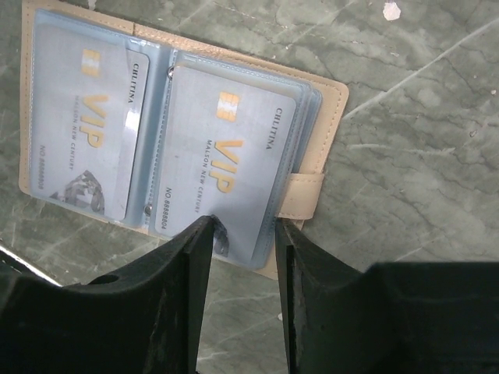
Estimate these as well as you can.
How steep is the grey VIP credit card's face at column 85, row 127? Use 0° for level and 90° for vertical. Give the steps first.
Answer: Normal (right, down, forward): x=-0.17, y=0.29, z=-0.94
Up: x=-0.17, y=0.28, z=-0.95
Result: 1 degree
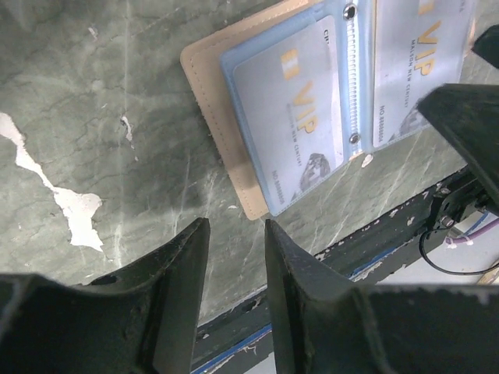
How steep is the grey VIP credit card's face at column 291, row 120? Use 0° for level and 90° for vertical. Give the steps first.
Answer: Normal (right, down, forward): x=0.51, y=0.48, z=-0.71
Up: x=0.47, y=0.52, z=-0.71
Result: 3 degrees
